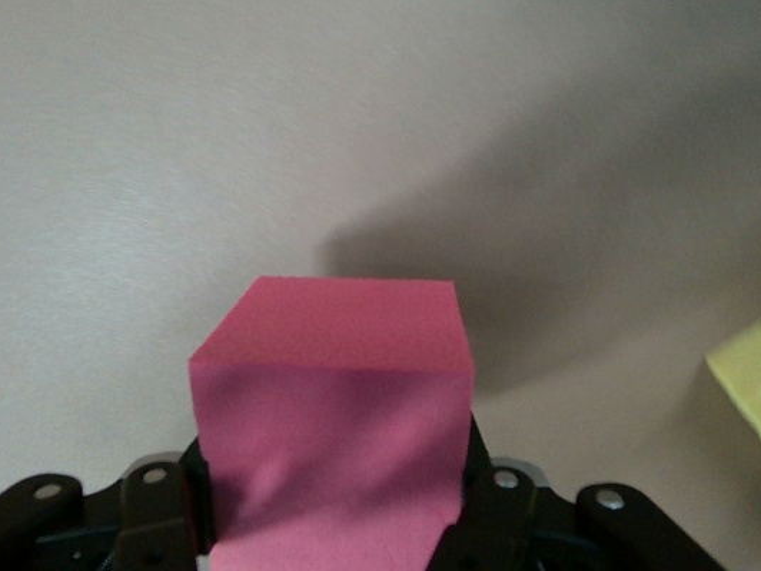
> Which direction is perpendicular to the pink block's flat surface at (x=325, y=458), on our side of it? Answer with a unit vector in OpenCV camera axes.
[-0.03, 0.35, -0.94]
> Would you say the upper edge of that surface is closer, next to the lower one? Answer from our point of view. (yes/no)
yes
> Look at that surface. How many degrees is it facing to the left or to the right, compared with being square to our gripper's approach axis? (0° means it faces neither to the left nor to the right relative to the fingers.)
left by 2 degrees
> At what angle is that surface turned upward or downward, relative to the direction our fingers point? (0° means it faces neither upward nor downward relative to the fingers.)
down by 10 degrees
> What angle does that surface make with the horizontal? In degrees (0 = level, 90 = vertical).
6 degrees
